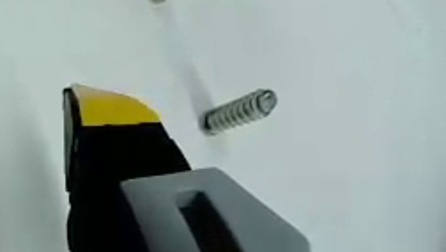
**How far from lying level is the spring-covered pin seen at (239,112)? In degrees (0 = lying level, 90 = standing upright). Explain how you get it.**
Ends: left (202,125); right (276,97)
Axis, right to left (right, down, forward): x=-0.59, y=0.15, z=0.79
Up: x=0.57, y=-0.16, z=-0.80
Result: 89 degrees.

